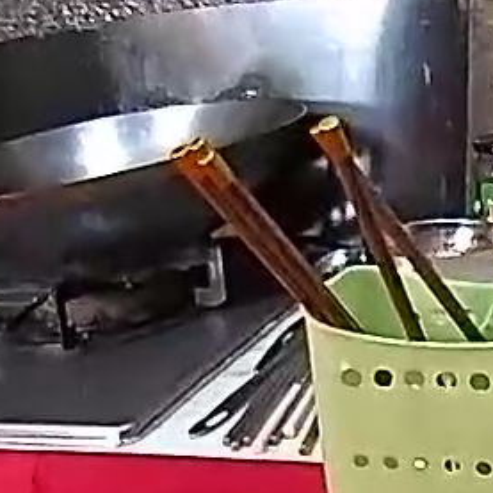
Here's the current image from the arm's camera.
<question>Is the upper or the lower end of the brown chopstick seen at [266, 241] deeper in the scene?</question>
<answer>lower</answer>
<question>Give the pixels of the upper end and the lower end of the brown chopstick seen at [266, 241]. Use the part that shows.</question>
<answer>[183, 145] and [350, 337]</answer>
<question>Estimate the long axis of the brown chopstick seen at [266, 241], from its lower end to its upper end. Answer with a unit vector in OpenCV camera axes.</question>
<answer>x=-0.56, y=-0.62, z=-0.54</answer>
